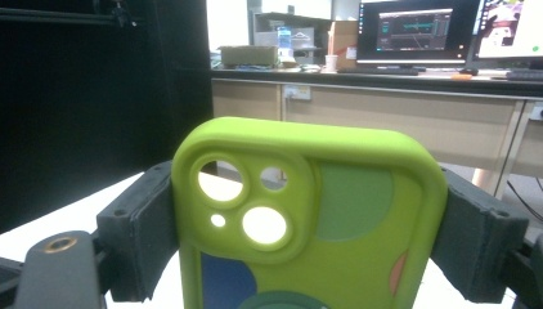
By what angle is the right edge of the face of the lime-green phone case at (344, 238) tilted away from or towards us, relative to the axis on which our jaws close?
towards by 6 degrees

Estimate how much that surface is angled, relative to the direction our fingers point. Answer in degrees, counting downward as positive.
-1

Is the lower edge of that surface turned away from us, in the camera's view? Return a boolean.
true

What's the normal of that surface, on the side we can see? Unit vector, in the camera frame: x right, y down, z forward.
[-0.10, 0.28, -0.95]

